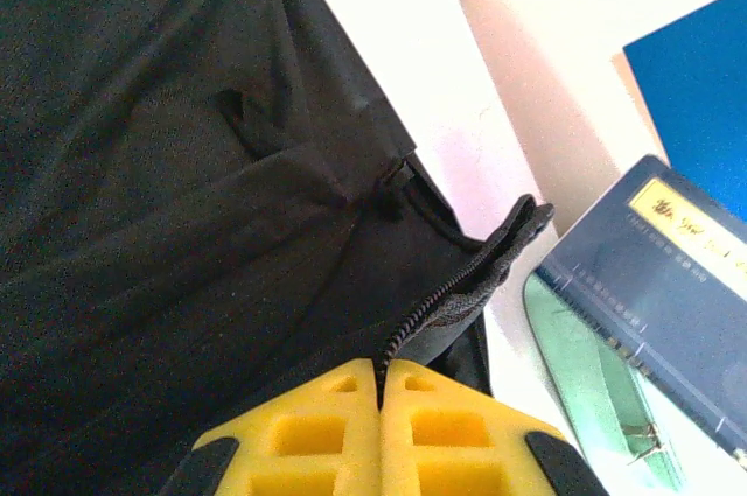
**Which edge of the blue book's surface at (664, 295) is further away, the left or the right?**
right

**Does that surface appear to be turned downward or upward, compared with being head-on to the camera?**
up

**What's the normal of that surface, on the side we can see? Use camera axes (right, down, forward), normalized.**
[0.10, -0.42, -0.90]

